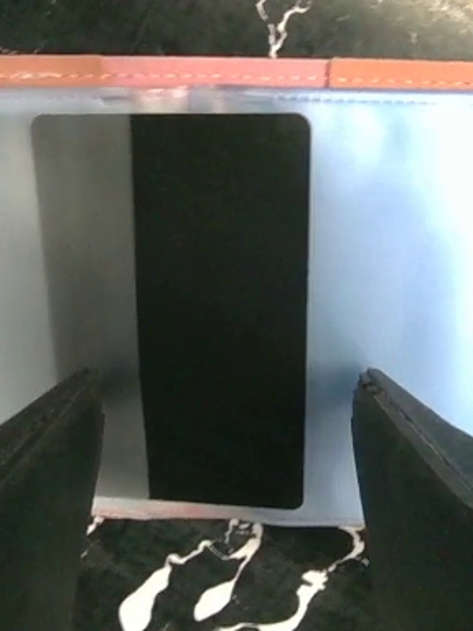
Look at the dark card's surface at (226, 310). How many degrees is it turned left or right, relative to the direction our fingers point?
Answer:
6 degrees left.
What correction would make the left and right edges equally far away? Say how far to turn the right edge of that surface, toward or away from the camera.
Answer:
Turn it 5 degrees away from the camera.
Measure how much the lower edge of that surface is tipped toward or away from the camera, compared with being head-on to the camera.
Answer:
21 degrees away from the camera.
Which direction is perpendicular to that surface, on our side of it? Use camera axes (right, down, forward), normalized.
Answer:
(-0.08, 0.37, -0.93)
